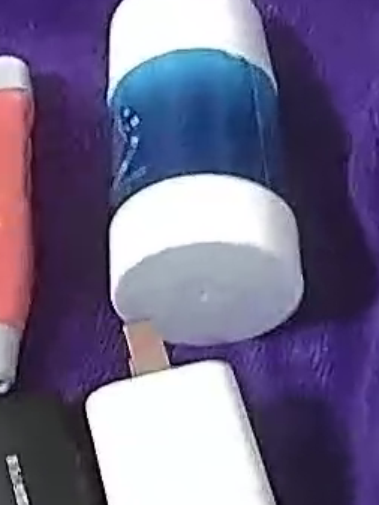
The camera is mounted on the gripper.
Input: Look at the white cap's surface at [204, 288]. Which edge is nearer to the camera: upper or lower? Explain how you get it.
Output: Normal (right, down, forward): (0.04, 0.77, -0.63)
Result: the upper edge
